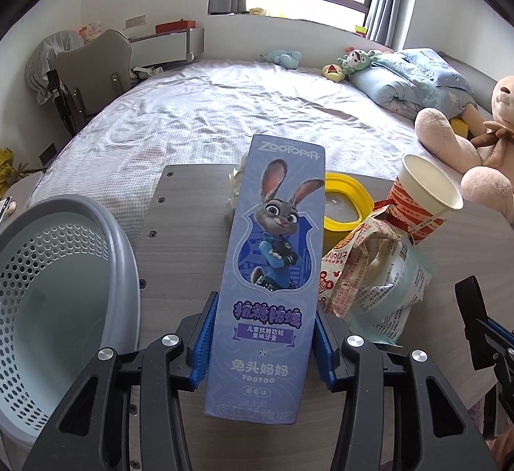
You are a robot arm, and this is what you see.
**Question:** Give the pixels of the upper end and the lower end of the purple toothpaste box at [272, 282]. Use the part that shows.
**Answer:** [294, 138] and [246, 423]

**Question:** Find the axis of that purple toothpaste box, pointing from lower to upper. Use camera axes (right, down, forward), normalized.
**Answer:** x=0.18, y=-0.93, z=0.32

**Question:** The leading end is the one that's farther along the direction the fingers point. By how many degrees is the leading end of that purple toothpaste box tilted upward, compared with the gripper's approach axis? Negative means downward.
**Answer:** 59

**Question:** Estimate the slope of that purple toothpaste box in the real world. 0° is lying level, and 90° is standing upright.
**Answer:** 18°.

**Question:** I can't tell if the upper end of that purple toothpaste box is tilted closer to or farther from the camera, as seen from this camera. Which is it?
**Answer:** Farther.

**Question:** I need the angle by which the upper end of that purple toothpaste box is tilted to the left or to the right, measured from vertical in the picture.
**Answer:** Right by 10°.

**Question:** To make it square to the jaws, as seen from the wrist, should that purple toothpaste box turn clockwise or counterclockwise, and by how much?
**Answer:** Turn it CCW by 11°.

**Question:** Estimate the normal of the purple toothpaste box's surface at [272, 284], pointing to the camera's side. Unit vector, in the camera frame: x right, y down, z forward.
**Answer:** x=0.04, y=-0.32, z=-0.95

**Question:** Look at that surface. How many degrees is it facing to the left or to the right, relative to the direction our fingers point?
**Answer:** Right by 3°.

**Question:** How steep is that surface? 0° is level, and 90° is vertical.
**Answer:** 18°.

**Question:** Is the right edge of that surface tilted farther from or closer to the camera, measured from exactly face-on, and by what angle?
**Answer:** Farther by 6°.

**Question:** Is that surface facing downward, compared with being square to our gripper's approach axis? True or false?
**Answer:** False.

